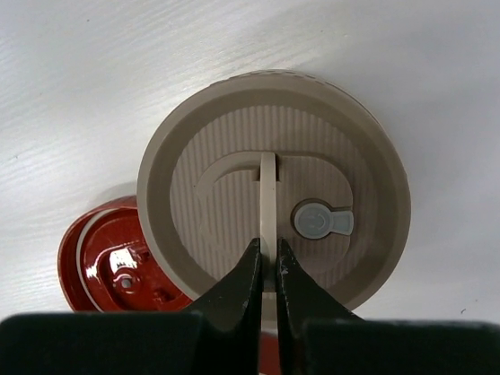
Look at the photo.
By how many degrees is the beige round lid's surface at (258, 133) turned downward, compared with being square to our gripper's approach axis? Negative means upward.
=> -37
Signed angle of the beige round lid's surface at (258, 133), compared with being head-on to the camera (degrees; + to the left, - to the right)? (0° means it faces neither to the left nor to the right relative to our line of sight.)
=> 8
